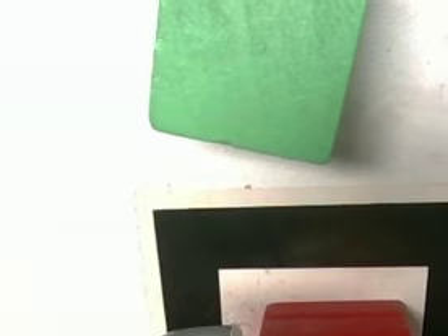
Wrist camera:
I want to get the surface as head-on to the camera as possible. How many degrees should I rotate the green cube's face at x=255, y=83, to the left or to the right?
Turn it to the right by 6°.
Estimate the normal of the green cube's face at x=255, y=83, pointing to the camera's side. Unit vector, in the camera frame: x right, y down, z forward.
x=-0.14, y=0.18, z=-0.97
